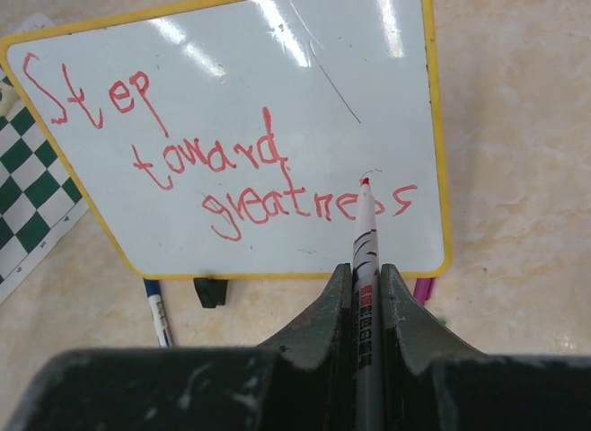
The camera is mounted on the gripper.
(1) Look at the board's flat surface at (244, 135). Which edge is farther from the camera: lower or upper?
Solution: lower
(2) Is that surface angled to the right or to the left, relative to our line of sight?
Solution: left
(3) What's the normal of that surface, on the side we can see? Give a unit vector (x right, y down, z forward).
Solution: [-0.35, 0.51, -0.79]
